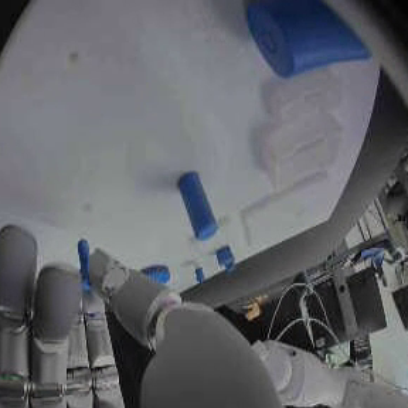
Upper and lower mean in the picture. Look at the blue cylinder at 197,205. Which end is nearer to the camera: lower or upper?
The lower end

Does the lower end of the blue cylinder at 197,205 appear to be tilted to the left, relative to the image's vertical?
No

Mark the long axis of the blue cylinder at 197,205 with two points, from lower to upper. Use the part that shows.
209,237 and 185,173

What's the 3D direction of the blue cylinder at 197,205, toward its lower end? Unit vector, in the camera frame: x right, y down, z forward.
x=0.35, y=0.75, z=-0.56

